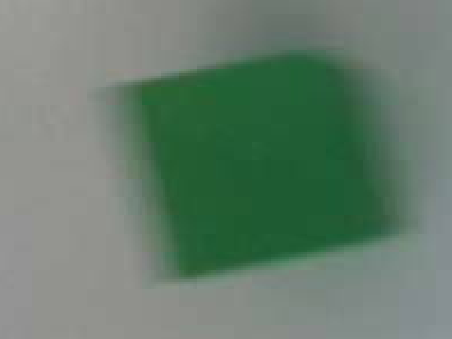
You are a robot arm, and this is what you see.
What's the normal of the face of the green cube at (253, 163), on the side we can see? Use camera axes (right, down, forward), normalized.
(-0.22, 0.10, -0.97)
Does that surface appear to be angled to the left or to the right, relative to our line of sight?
left
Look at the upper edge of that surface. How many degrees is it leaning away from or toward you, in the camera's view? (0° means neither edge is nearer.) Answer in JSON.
{"direction": "toward", "degrees": 6}
